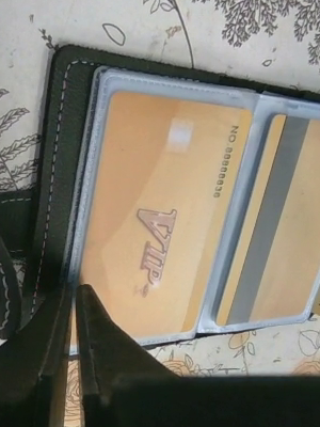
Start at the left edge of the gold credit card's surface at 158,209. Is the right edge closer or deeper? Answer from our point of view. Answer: Deeper
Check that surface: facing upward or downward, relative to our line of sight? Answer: Down
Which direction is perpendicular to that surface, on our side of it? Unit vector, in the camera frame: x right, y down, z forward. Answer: (0.57, 0.33, -0.75)
